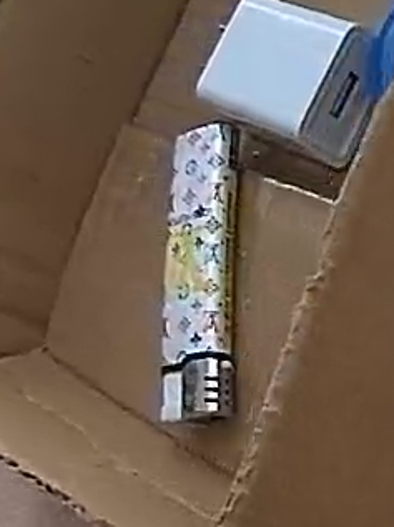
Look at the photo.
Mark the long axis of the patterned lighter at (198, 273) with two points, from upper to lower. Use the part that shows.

(209, 121) and (196, 426)

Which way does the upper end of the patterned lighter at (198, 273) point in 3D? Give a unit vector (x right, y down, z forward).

x=0.07, y=-0.95, z=0.30

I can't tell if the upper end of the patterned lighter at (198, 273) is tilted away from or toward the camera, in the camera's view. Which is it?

away from the camera

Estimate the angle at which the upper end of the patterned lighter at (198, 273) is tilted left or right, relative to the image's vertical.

right by 3 deg

